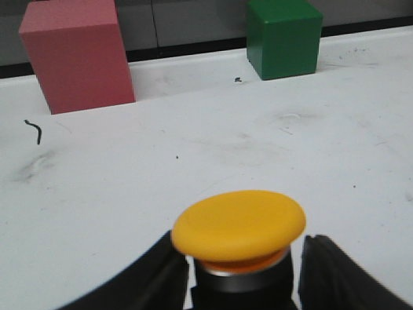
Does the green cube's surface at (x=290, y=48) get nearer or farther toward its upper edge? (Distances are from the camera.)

Nearer.

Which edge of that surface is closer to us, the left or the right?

The left edge.

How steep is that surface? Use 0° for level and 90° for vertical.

90°.

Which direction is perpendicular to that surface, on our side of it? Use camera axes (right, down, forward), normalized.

x=0.18, y=0.61, z=-0.77

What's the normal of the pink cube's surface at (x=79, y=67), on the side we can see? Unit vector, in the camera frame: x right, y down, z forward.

x=0.21, y=0.61, z=-0.76

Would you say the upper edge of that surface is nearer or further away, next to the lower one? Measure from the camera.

Nearer.

